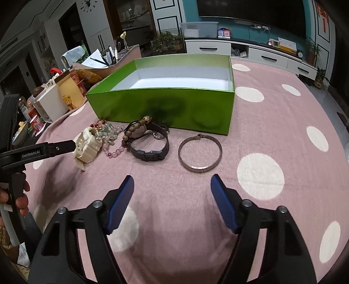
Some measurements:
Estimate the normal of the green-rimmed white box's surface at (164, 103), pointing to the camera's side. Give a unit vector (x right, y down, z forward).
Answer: [-0.31, 0.75, -0.58]
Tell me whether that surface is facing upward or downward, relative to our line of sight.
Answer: Down.
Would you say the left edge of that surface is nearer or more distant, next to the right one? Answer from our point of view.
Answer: More distant.
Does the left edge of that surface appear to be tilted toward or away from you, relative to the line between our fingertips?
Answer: Away.
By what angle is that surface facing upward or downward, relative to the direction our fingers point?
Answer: 38 degrees down.
